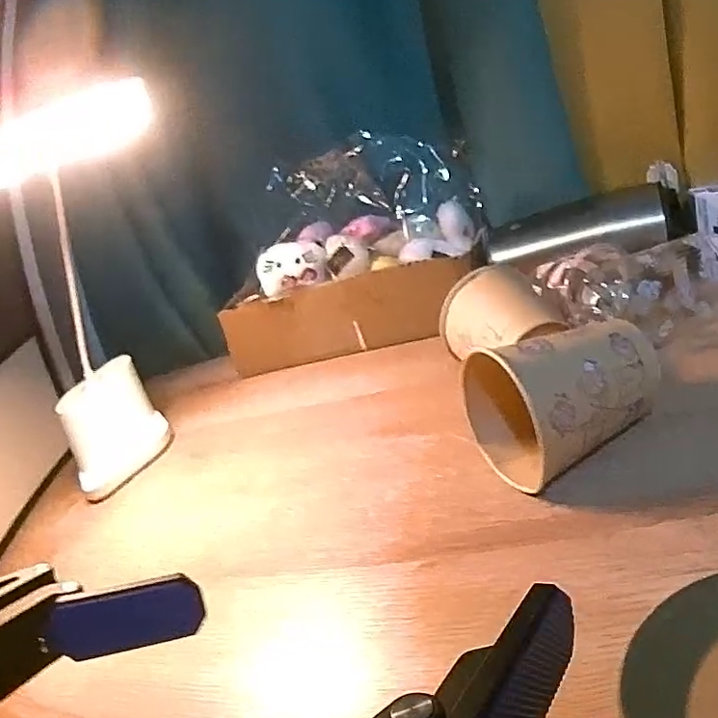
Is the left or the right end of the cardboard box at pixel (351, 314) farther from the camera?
Left

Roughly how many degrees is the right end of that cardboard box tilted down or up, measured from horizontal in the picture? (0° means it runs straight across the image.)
Up by 16°

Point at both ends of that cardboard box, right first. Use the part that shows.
(481, 281) and (225, 355)

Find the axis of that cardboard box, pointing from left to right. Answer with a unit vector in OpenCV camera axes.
(0.90, -0.21, -0.39)

